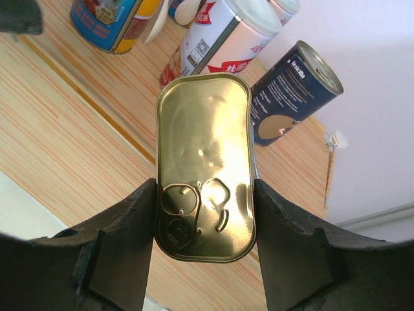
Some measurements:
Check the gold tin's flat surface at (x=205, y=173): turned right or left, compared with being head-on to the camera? Left.
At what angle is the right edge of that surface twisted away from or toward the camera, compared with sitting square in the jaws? 10° toward.
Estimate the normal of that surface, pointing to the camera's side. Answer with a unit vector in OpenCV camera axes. [-0.17, -0.20, -0.97]
